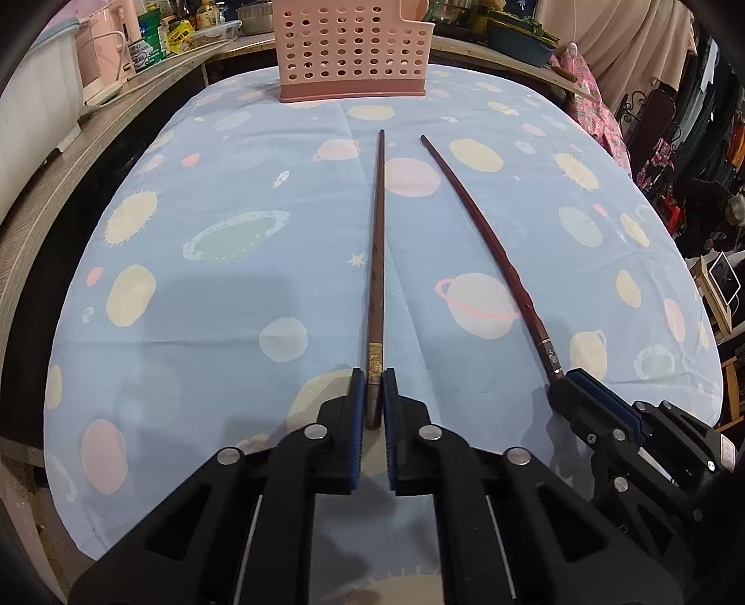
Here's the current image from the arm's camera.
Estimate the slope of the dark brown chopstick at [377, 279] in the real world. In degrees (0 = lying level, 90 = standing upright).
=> 1 degree
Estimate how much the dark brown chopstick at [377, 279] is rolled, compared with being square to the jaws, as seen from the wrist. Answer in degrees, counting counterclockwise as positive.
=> -3
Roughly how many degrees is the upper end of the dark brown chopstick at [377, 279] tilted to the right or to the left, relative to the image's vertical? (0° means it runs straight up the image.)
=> right by 2 degrees
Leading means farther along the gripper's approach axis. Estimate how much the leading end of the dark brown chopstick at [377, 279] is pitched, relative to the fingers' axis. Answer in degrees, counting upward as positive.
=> 46
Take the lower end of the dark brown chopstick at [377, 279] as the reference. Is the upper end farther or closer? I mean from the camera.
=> farther
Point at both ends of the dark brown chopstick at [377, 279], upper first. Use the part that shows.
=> [381, 130] and [372, 428]
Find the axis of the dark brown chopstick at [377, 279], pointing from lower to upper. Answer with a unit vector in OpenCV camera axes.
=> [0.03, -0.87, 0.48]
